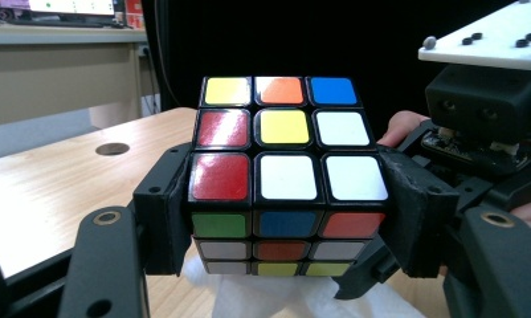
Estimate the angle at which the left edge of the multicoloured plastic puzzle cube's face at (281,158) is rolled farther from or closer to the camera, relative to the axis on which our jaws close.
0°
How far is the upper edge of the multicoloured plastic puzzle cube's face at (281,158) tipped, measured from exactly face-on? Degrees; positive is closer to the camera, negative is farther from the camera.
-37
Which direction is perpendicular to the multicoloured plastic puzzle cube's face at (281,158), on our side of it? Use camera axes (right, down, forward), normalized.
x=0.05, y=-0.59, z=-0.81
